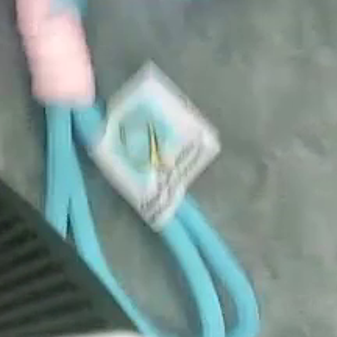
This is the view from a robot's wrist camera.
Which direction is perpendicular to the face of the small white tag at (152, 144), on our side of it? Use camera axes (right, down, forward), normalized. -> x=0.40, y=0.42, z=-0.82
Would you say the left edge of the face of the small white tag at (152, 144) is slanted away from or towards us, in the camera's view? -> Towards us.
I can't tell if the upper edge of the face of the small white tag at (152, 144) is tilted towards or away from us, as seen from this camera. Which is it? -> Towards us.
